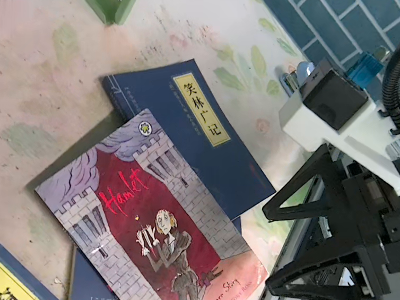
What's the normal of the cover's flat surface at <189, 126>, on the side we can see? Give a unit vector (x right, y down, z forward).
[0.49, -0.51, -0.71]
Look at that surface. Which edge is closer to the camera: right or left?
the left edge
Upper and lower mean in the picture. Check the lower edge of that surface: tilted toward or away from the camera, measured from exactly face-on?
toward the camera
